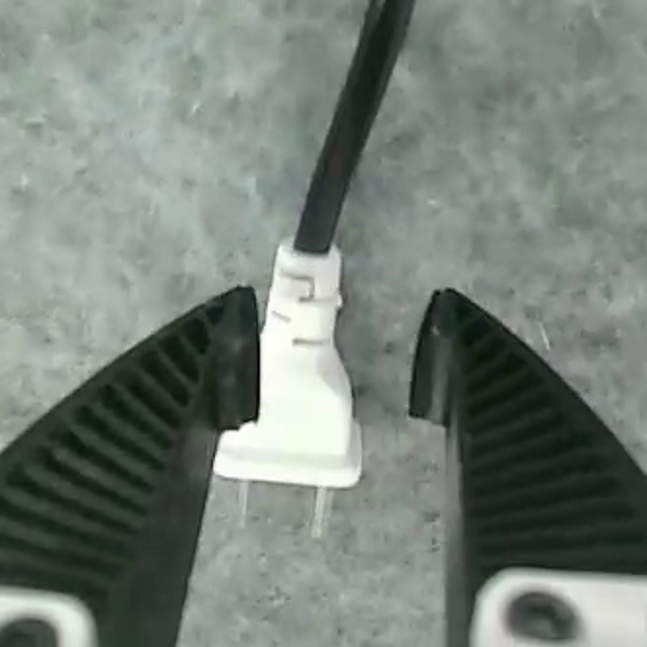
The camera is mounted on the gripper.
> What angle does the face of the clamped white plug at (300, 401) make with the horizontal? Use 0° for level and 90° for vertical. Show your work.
Normal (right, down, forward): [0.04, 0.41, -0.91]
Up: [-0.03, 0.54, -0.84]
Result: 10°
